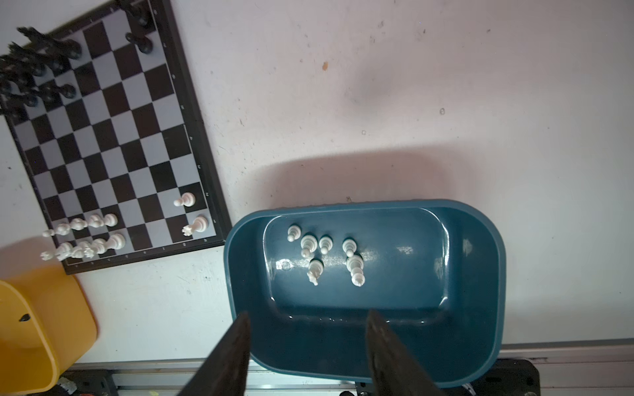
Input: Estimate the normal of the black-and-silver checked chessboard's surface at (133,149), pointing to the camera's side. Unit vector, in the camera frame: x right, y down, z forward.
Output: x=-0.13, y=0.18, z=-0.97
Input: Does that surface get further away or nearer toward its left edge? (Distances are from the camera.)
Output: Further away.
